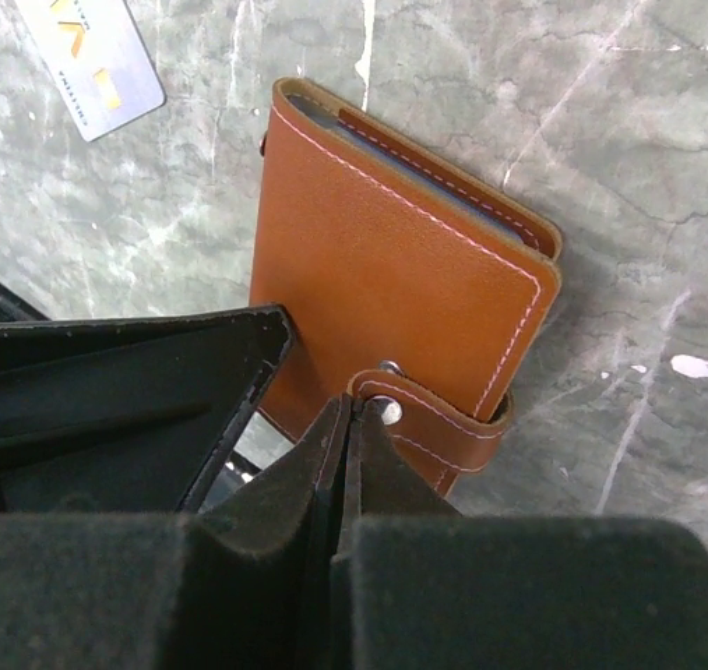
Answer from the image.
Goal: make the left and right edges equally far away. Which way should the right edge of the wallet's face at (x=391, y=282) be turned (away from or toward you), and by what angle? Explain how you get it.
Normal (right, down, forward): (-0.61, 0.46, -0.64)
Result: Turn it away from me by 39°.
